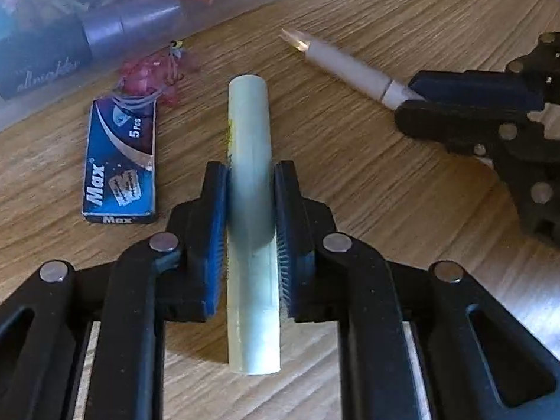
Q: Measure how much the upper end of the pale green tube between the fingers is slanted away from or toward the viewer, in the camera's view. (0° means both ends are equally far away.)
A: Away by 11 degrees.
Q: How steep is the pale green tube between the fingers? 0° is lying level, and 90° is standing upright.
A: 4 degrees.
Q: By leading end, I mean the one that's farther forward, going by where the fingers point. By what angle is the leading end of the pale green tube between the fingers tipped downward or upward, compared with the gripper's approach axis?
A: Up by 43 degrees.
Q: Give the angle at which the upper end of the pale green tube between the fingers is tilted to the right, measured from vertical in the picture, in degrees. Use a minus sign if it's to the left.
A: -2
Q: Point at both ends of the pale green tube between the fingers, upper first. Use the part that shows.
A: (x=246, y=75) and (x=257, y=374)
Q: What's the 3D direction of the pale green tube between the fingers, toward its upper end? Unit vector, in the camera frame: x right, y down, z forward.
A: x=-0.06, y=-0.98, z=0.20
